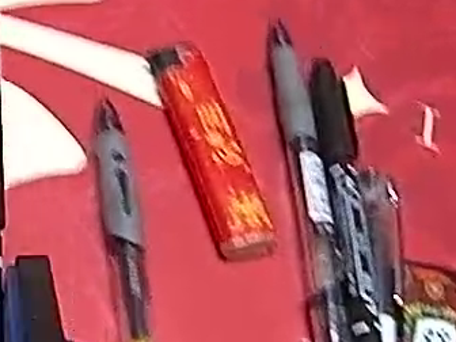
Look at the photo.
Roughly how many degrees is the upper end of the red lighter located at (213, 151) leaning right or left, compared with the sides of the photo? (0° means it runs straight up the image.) 22 degrees left
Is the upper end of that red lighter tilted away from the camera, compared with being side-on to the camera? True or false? true
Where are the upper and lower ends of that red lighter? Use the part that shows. (169, 44) and (255, 260)
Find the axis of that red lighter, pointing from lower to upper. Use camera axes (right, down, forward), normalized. x=-0.34, y=-0.83, z=0.44
